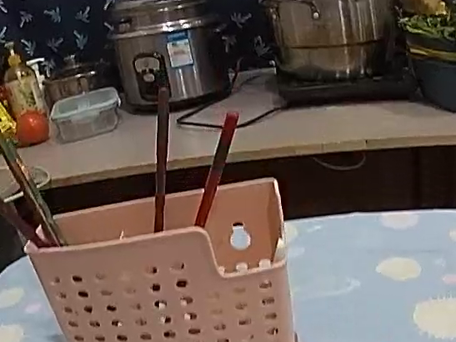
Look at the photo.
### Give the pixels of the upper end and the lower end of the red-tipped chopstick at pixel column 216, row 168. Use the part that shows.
column 233, row 110 and column 199, row 227

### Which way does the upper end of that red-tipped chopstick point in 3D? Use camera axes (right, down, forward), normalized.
(0.28, -0.90, -0.32)

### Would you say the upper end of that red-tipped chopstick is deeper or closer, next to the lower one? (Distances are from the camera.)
closer

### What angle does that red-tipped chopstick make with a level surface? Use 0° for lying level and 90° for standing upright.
63 degrees

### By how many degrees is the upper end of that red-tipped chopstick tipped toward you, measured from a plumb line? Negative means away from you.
2

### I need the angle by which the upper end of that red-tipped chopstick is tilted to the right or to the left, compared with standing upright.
to the right by 26 degrees

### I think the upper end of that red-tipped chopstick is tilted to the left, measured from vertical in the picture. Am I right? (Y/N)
N

